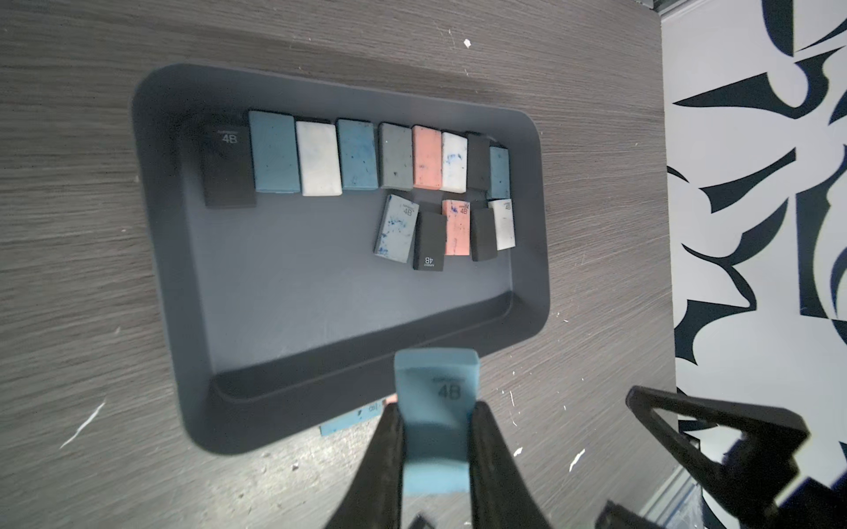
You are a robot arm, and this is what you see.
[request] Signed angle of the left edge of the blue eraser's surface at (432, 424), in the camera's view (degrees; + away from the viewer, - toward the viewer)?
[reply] -3
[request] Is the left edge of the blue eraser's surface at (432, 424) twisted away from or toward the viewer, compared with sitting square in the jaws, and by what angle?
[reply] 2° toward
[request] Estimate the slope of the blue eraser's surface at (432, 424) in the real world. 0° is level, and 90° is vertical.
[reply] 31°
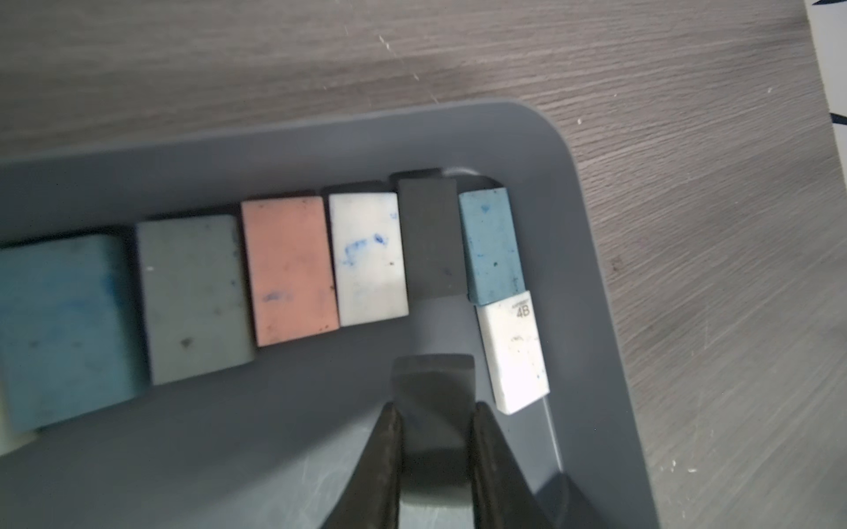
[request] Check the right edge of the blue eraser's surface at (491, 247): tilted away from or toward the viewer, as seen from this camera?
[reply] away
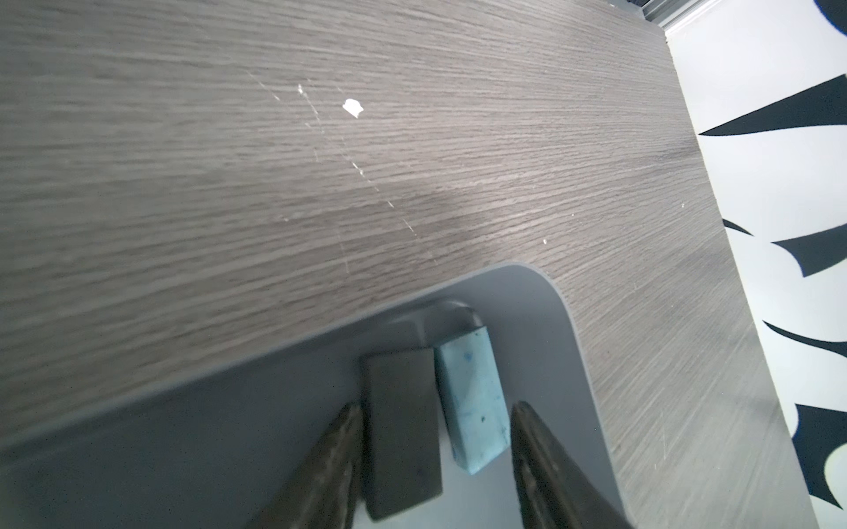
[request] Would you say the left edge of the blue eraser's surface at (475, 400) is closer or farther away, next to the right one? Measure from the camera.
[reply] closer
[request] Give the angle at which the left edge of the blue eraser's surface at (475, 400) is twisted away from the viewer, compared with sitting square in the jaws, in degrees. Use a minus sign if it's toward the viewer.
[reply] -29
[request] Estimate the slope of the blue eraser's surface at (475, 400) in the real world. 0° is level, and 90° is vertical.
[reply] 3°
